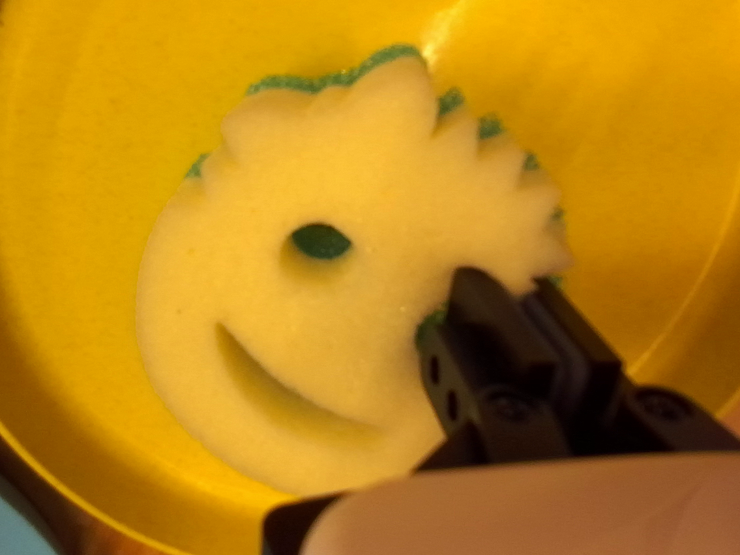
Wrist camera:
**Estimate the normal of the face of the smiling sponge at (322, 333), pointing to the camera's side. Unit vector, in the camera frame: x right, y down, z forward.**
x=0.12, y=0.36, z=-0.93

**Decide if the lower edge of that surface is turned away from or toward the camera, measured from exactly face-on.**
away

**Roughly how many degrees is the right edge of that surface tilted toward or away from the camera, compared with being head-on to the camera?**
4° away

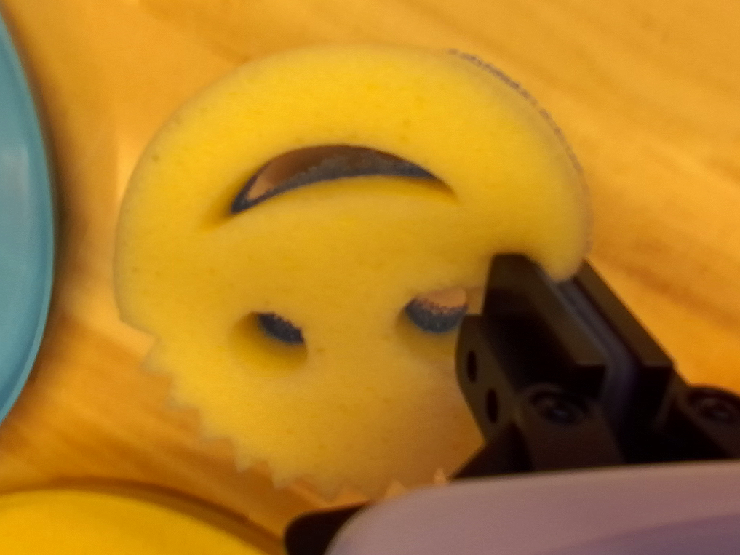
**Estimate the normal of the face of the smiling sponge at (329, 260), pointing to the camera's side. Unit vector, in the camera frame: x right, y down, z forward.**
x=-0.04, y=0.44, z=-0.89

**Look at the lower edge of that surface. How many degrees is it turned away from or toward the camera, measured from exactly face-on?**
25° away

